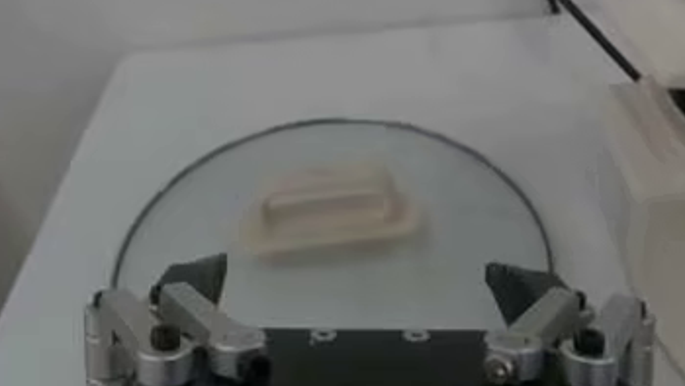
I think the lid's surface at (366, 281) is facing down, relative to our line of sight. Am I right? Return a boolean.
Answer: False
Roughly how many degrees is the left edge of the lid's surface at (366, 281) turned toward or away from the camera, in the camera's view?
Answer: Away from the camera by 2 degrees
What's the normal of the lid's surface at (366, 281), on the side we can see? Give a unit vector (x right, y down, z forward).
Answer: (-0.06, -0.72, -0.69)
